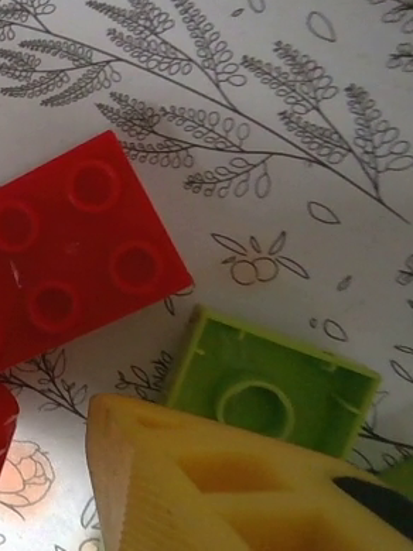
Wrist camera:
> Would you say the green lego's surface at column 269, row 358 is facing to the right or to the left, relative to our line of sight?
right
